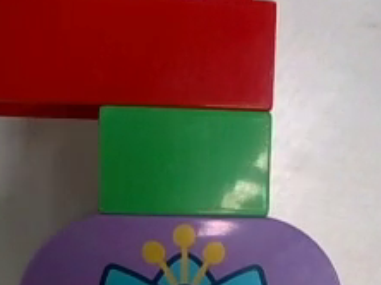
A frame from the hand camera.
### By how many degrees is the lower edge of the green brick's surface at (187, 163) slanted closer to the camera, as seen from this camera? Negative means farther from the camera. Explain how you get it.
Normal (right, down, forward): x=0.06, y=-0.08, z=-0.99
Result: 3

